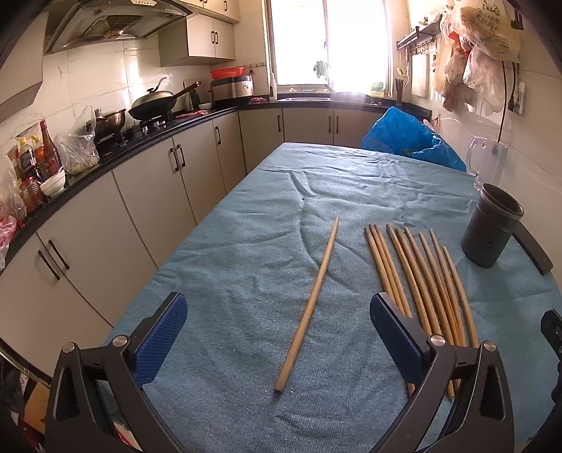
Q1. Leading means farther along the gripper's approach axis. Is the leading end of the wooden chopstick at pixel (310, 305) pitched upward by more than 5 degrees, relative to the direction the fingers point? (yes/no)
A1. yes

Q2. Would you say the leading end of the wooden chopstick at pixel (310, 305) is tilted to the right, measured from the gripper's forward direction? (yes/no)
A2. yes

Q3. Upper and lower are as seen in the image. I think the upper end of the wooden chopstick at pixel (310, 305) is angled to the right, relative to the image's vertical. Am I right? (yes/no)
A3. yes

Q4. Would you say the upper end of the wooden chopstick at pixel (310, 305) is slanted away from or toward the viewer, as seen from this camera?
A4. away from the viewer

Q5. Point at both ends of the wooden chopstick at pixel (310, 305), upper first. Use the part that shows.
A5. (338, 217) and (276, 391)

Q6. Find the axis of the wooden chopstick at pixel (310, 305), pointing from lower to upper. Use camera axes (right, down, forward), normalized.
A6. (0.36, -0.56, 0.74)

